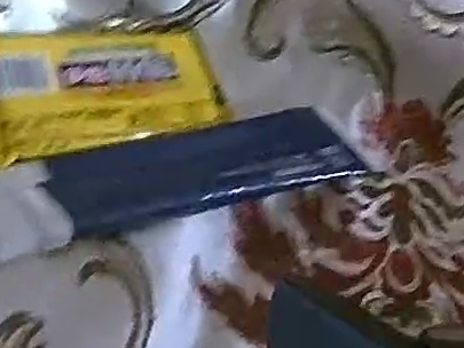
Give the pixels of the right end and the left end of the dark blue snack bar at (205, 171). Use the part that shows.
(362, 131) and (48, 208)
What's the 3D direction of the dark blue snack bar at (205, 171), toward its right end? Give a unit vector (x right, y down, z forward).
[0.81, -0.20, 0.55]
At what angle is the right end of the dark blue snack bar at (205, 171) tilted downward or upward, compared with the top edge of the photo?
upward by 14 degrees
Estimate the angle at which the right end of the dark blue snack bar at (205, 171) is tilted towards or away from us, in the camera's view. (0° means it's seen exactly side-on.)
away from us by 33 degrees
